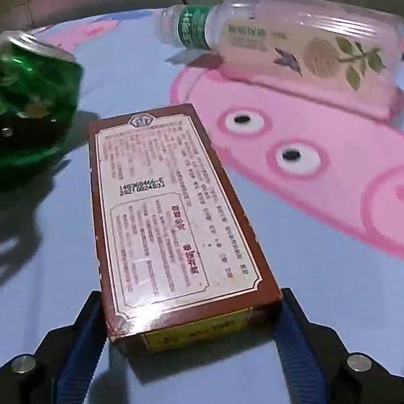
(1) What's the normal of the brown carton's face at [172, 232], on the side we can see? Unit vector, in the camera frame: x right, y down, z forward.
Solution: x=-0.03, y=-0.65, z=-0.76
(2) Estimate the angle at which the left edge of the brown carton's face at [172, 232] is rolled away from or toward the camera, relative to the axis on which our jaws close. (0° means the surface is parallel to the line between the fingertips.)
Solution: away from the camera by 4°
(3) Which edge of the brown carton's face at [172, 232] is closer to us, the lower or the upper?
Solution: the lower edge
